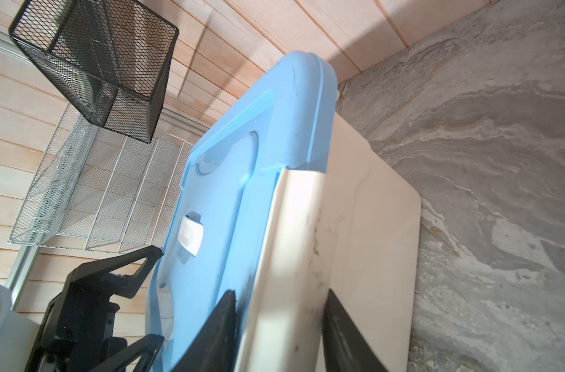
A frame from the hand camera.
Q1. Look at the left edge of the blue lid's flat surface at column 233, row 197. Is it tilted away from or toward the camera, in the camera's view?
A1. away from the camera

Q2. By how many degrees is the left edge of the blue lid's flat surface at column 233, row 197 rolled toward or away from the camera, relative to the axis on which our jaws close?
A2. away from the camera by 55 deg

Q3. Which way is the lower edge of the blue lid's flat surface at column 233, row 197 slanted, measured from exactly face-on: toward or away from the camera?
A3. toward the camera

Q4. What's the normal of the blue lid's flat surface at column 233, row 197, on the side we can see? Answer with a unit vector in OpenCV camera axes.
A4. x=-0.81, y=-0.26, z=-0.53

